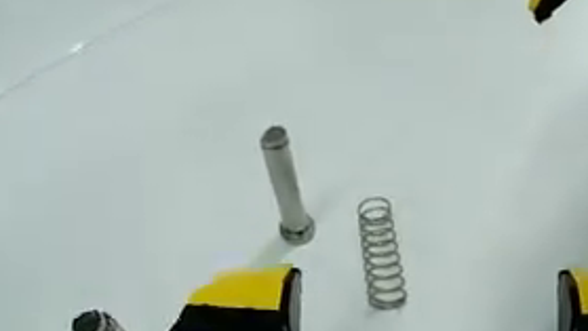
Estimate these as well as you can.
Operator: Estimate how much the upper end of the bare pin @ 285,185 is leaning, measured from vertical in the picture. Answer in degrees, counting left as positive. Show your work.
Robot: Ends: upper 271,125; lower 301,244
Result: 14
